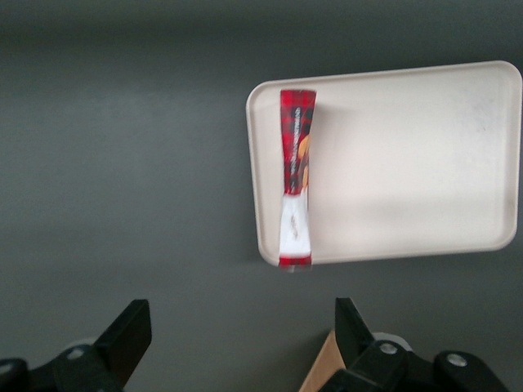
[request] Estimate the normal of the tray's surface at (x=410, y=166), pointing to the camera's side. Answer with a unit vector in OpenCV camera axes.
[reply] x=-0.04, y=0.14, z=-0.99
